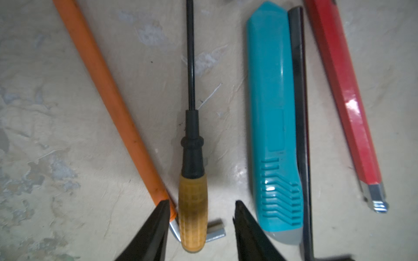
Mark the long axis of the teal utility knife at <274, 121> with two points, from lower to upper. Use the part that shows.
<280, 242> and <268, 0>
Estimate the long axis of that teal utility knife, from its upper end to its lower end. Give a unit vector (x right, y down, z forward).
[0.13, 0.97, 0.21]
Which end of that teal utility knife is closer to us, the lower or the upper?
Upper.
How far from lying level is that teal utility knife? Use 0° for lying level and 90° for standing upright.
3°.
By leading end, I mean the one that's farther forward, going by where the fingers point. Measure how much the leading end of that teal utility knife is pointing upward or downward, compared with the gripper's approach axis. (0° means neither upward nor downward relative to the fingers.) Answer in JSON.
{"direction": "up", "degrees": 74}
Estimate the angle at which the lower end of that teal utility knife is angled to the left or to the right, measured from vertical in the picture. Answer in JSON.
{"direction": "right", "degrees": 3}
